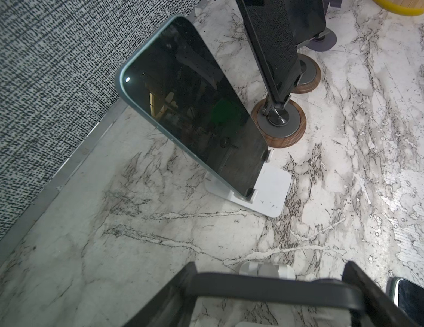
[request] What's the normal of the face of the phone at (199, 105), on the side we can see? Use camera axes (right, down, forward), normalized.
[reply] x=0.64, y=0.10, z=-0.77
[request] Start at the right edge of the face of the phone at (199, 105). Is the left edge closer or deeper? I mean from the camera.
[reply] closer
